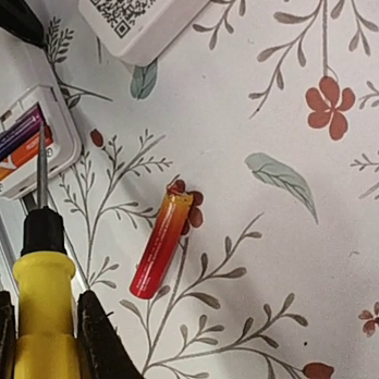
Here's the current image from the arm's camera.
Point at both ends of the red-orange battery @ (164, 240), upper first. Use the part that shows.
(185, 181) and (141, 298)
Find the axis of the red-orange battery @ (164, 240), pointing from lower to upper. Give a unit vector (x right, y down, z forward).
(0.30, -0.93, -0.21)
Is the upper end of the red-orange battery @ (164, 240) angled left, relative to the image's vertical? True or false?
false
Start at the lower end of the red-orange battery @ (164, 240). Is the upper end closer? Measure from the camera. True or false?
true
